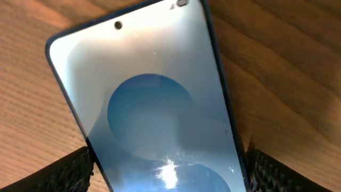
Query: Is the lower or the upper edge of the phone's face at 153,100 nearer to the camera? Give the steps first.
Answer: Normal (right, down, forward): [-0.07, 0.25, -0.97]
Result: Upper.
